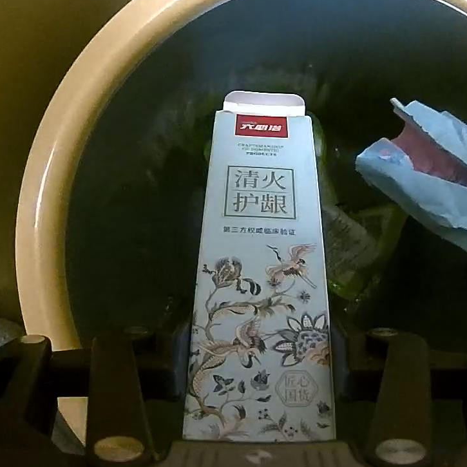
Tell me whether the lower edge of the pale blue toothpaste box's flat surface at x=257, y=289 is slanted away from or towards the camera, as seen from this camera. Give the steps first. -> Normal (right, down, forward): [0.01, -0.59, -0.81]
Result: towards
